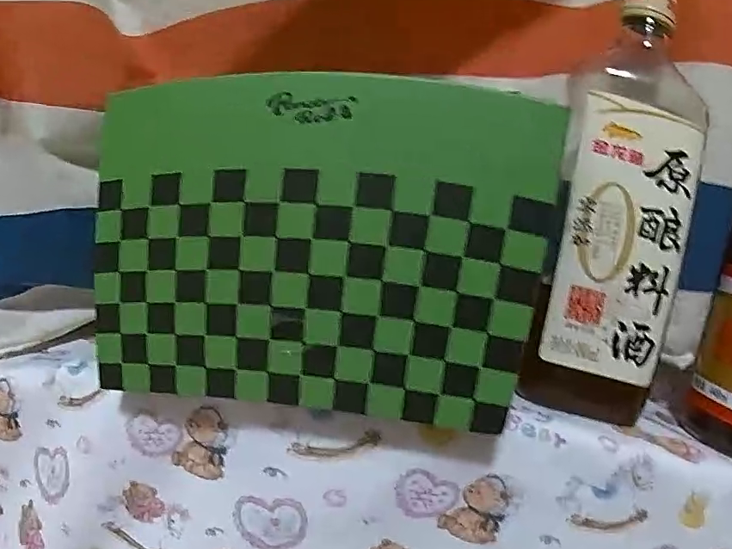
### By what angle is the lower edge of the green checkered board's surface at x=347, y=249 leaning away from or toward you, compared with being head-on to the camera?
2° away

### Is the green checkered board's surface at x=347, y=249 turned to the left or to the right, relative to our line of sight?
Left

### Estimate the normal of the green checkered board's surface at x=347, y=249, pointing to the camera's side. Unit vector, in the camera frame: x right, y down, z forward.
(-0.13, 0.09, -0.99)

